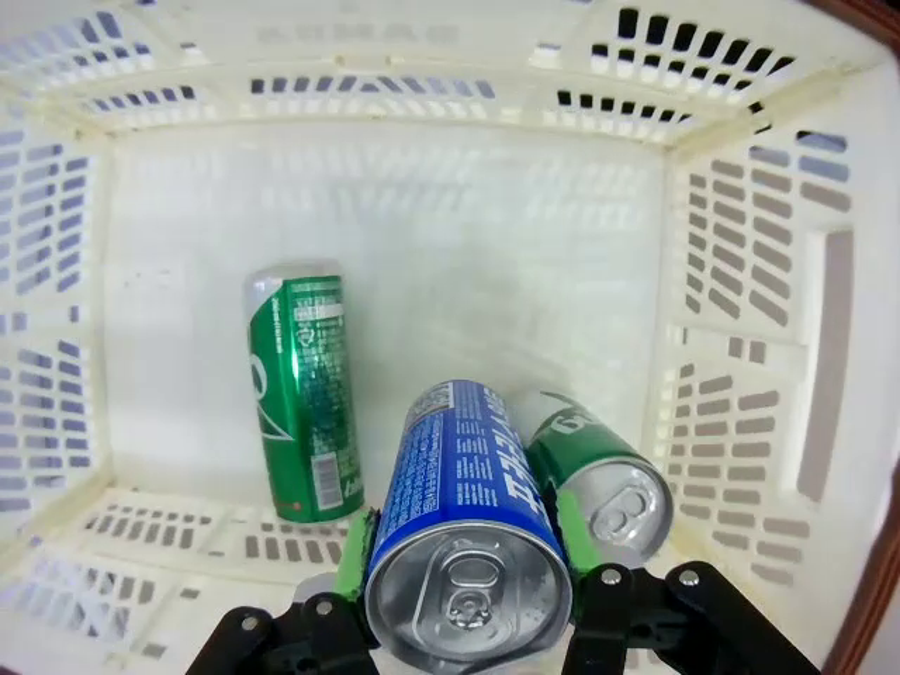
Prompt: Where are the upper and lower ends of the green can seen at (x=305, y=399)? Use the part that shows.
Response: (x=293, y=276) and (x=322, y=522)

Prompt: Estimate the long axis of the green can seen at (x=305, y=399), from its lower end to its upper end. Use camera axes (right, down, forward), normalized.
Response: x=-0.06, y=-0.99, z=-0.13

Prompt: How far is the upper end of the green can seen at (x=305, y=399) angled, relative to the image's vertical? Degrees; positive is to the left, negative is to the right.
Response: 7

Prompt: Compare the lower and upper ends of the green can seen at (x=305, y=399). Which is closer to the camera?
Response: The upper end.

